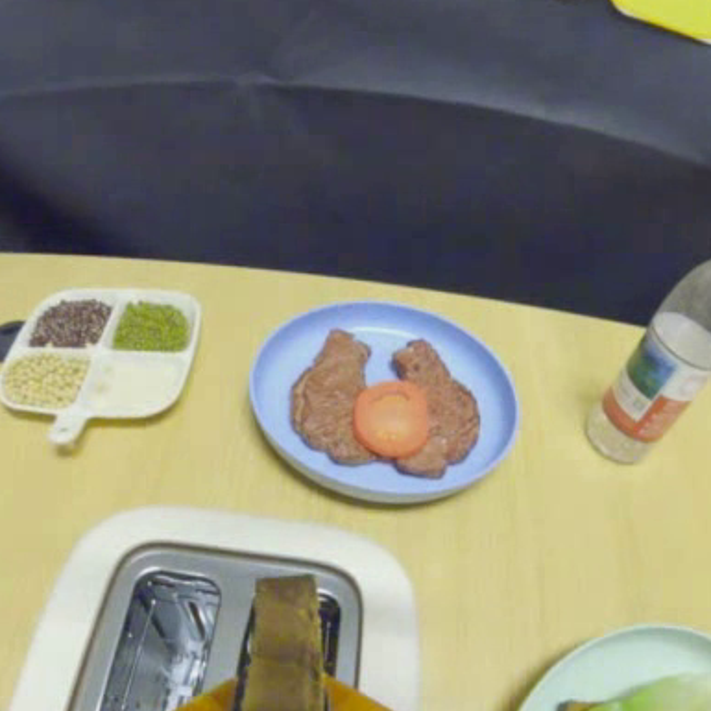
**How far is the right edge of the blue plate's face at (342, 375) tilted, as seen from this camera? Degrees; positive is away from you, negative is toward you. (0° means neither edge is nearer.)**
10

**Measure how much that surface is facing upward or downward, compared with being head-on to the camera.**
42° upward

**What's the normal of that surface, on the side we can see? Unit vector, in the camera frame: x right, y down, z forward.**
(0.14, -0.70, -0.70)

